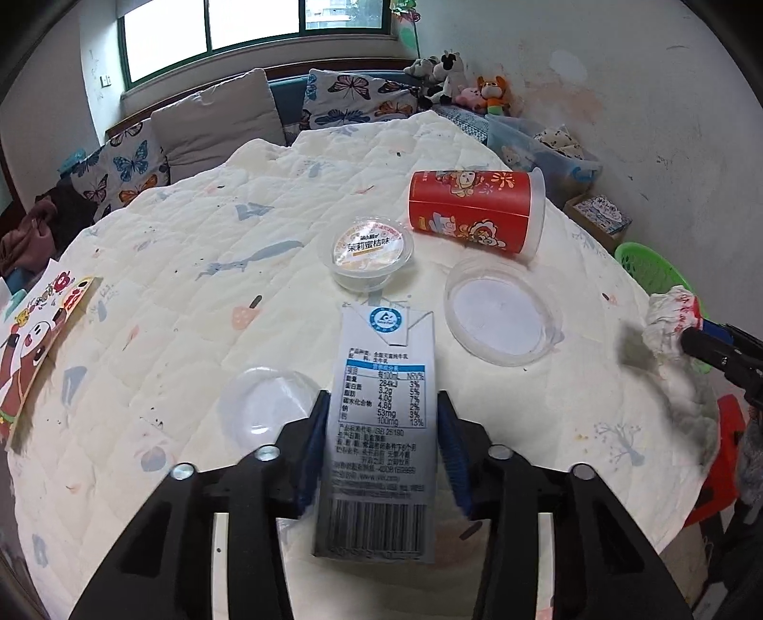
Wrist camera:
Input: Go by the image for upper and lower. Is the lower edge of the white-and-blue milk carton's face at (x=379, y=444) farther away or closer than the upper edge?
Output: Closer
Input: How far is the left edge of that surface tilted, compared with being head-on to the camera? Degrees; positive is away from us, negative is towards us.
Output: -3
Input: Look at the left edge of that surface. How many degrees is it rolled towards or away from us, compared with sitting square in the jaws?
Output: Towards by 3°
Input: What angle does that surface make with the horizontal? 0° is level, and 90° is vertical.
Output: 2°
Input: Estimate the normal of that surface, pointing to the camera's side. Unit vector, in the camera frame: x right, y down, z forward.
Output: (0.06, -0.63, -0.78)
